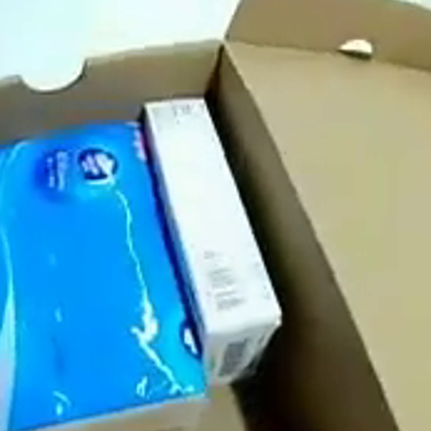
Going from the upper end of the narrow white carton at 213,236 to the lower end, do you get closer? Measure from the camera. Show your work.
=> Ends: lower 255,377; upper 174,96
Axis, upper to lower (right, down, forward): (0.24, 0.81, -0.54)
Result: yes
